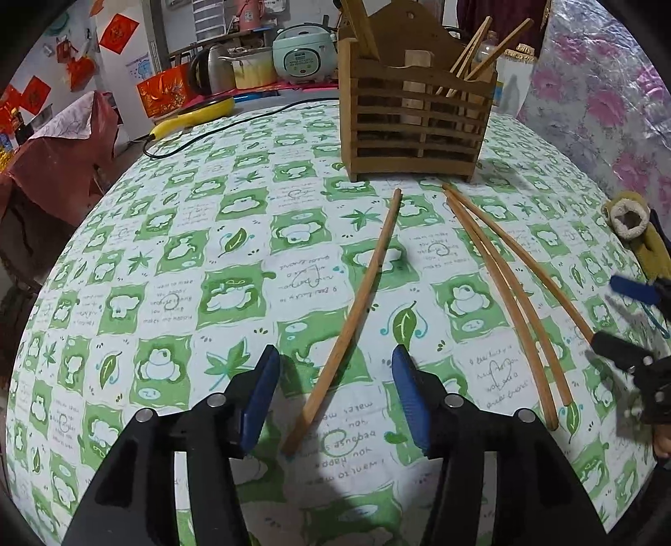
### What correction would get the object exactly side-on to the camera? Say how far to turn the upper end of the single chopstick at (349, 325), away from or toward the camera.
turn it toward the camera by 40°

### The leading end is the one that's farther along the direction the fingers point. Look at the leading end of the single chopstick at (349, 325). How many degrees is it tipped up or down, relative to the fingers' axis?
up by 37°

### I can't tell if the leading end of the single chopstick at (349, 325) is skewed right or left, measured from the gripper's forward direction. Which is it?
right

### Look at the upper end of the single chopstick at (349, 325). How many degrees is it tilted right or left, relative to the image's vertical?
right by 23°

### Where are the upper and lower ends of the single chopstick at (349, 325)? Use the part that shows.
(403, 190) and (289, 456)

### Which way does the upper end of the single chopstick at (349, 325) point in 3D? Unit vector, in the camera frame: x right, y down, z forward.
(0.37, -0.70, 0.61)

